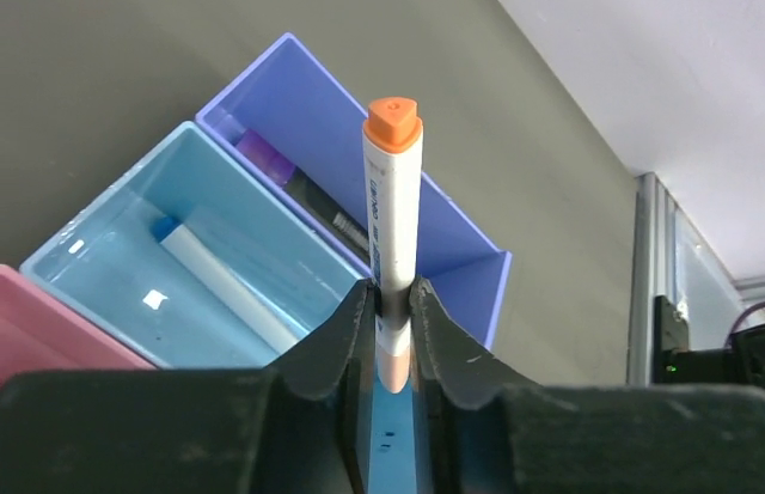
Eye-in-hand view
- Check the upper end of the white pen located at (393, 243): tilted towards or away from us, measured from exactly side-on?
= towards
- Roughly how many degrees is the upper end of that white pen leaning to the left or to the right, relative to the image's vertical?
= 0 degrees
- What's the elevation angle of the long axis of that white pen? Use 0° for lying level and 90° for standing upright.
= 45 degrees
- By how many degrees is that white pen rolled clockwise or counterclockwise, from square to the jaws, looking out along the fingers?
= CW by 1 degree
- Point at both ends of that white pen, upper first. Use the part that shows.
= (393, 97) and (394, 391)
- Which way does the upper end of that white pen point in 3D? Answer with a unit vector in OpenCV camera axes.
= x=-0.02, y=-0.69, z=-0.73
